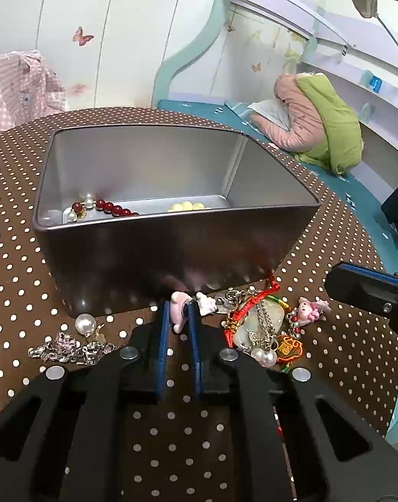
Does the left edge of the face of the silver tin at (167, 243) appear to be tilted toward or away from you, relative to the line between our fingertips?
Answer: toward me
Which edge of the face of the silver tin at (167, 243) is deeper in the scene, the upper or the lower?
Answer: the lower edge
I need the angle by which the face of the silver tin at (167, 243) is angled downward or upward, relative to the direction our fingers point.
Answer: downward by 36 deg
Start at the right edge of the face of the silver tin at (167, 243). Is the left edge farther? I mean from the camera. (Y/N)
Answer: N
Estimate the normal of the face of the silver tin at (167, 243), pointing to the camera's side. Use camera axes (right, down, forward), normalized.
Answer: (0.38, 0.74, -0.55)
